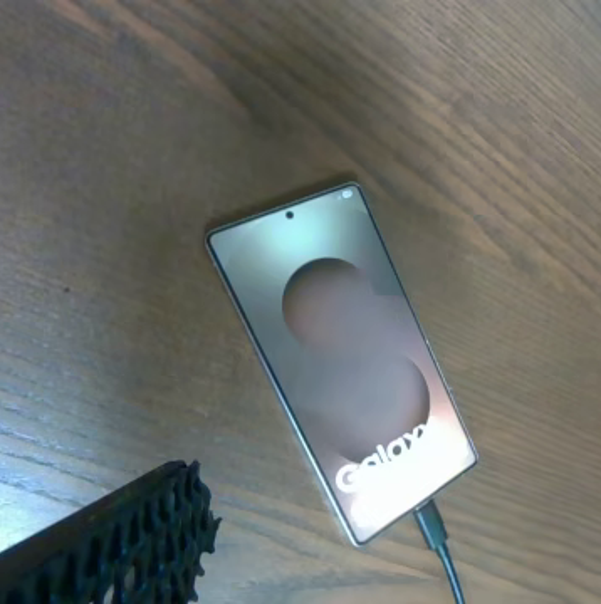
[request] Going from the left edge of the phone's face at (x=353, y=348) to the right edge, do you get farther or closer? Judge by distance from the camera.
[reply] Farther.
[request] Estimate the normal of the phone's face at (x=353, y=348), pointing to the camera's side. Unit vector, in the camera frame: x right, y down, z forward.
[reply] x=0.19, y=0.00, z=-0.98
